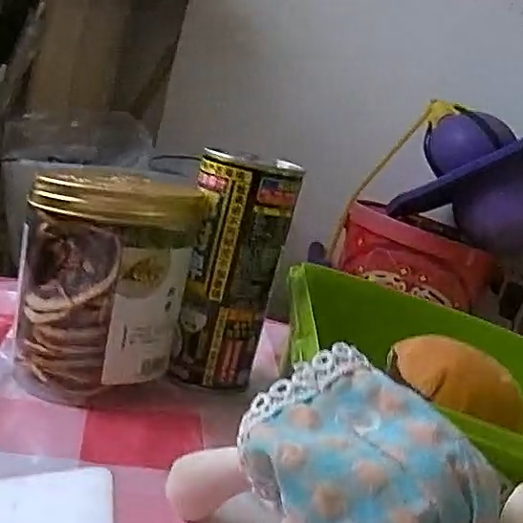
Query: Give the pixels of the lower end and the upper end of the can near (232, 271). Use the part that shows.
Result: (207, 387) and (258, 155)
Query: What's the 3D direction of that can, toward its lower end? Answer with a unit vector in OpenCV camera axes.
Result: x=-0.22, y=0.96, z=0.19
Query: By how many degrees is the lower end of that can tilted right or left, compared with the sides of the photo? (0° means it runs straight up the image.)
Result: left by 12°
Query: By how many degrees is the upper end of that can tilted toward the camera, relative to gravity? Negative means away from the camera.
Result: -2
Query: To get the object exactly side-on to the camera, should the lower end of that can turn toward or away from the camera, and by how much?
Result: turn it toward the camera by 13°
